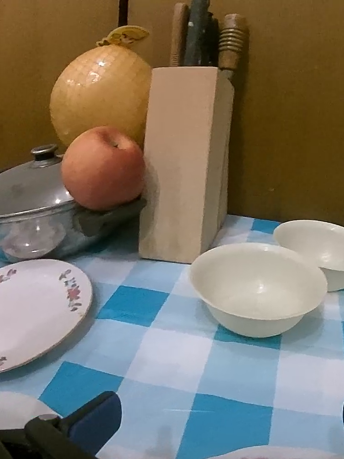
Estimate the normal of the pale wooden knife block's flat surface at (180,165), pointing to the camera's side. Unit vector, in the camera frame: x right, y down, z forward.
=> (-0.30, 0.18, -0.94)
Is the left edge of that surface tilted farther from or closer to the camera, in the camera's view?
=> farther from the camera
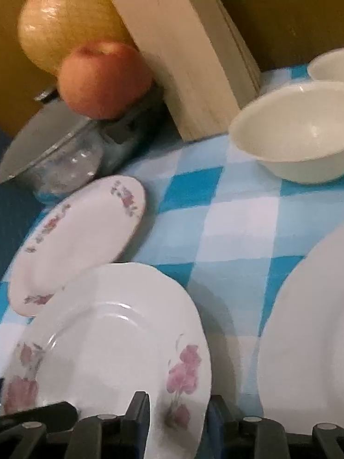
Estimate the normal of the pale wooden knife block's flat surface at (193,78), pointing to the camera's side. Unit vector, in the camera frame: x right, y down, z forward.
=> (-0.35, 0.57, -0.74)
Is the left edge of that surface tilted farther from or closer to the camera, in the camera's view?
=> farther from the camera
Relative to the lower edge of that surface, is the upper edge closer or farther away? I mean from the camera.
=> closer
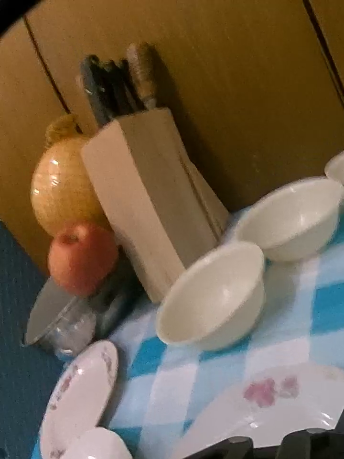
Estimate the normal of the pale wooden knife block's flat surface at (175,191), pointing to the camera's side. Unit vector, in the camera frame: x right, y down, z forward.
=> (0.72, -0.33, -0.61)
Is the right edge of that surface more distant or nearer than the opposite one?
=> more distant
